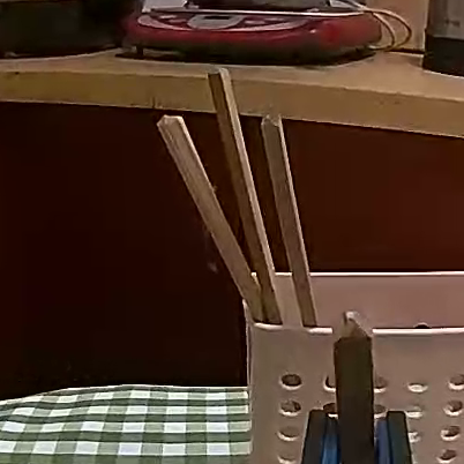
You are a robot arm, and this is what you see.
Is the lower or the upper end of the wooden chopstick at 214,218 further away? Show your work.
Ends: lower 263,320; upper 166,115
Axis, upper to lower (right, down, forward): x=0.37, y=0.78, z=0.50
Result: the lower end
